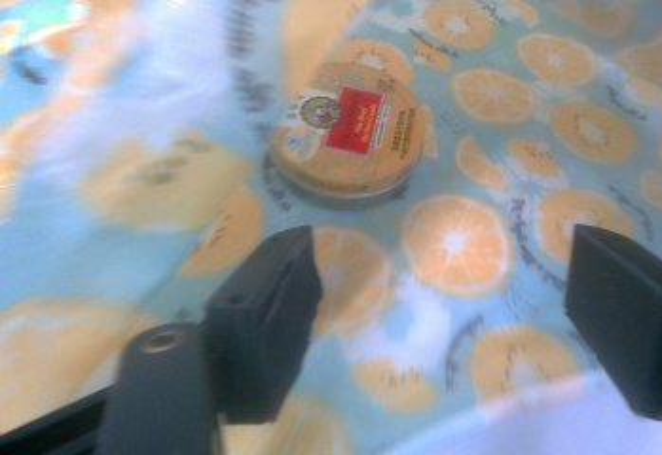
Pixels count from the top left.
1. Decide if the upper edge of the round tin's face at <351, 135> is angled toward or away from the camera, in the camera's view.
Away
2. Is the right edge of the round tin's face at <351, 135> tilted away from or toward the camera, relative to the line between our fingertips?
Away
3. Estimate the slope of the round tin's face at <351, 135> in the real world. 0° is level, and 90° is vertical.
3°
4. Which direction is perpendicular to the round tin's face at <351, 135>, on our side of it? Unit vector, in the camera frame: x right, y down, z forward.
(-0.02, -0.42, -0.91)
